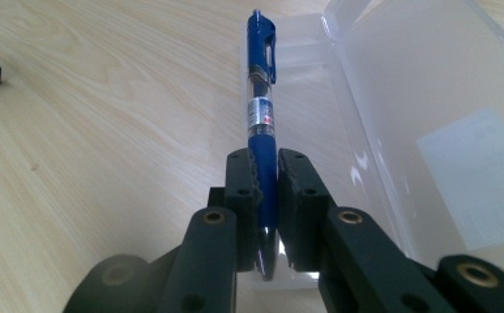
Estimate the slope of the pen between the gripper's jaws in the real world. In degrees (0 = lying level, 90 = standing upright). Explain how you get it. Ends: lower column 271, row 279; upper column 255, row 9
Axis, upper to lower (right, down, forward): x=0.03, y=0.89, z=-0.46
Up: x=-0.09, y=-0.57, z=-0.82
Result: 7°
